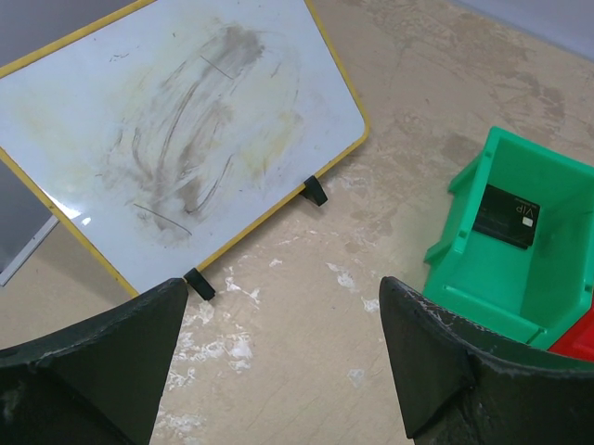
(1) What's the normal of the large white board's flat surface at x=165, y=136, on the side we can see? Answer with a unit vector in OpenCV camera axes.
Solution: [0.45, 0.12, -0.89]
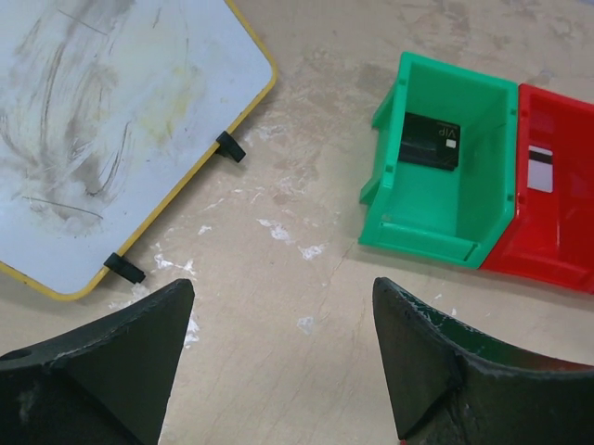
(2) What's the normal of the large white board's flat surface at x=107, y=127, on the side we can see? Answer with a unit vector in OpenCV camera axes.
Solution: [0.57, 0.12, -0.81]
